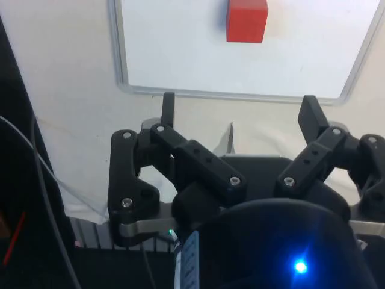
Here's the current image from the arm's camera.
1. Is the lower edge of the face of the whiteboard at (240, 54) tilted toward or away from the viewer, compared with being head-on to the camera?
away from the viewer
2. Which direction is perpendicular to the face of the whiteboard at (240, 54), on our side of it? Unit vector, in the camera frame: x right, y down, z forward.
[-0.04, 0.71, -0.70]
